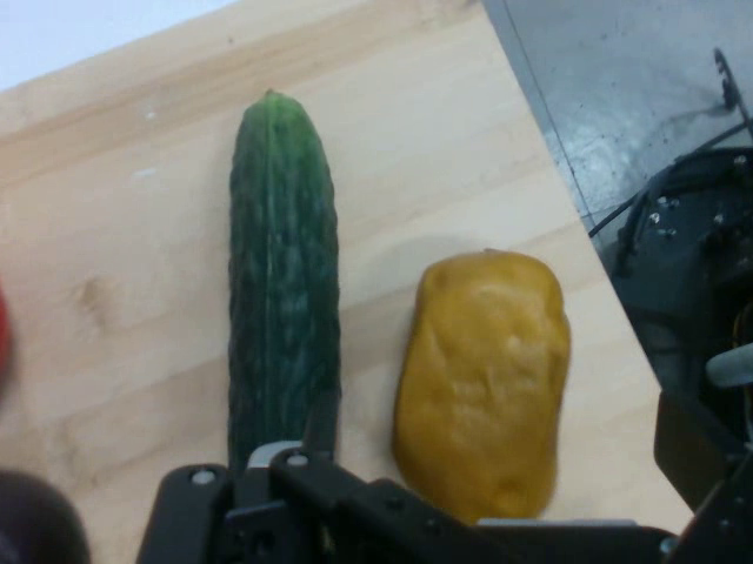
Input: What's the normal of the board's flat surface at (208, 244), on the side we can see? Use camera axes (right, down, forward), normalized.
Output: x=-0.05, y=-0.19, z=-0.98
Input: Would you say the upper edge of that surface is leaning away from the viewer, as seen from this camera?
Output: Yep.
